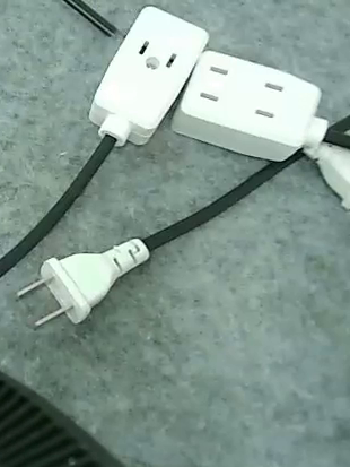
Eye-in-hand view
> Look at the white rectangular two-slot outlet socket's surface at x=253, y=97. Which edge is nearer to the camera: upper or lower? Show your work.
Normal (right, down, forward): [0.25, -0.24, -0.94]
Result: lower
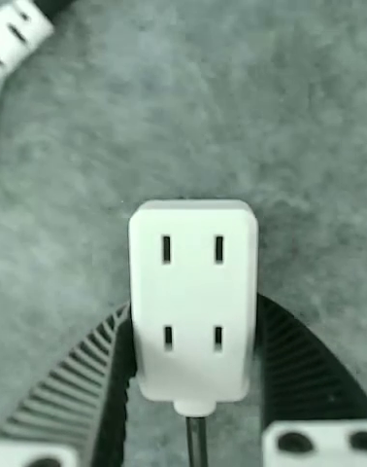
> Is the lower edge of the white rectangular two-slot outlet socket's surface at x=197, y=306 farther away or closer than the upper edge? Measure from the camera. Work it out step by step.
Normal (right, down, forward): [-0.07, 0.26, -0.96]
Result: farther away
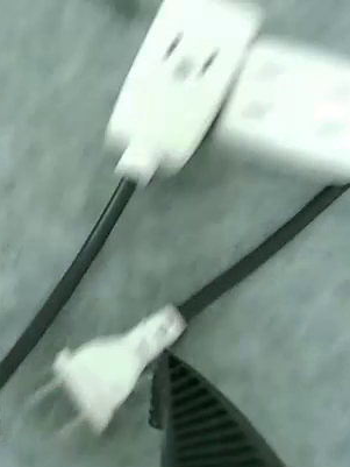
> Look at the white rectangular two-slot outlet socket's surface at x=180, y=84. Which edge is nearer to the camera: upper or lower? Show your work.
Normal (right, down, forward): [0.16, -0.09, -0.98]
Result: lower
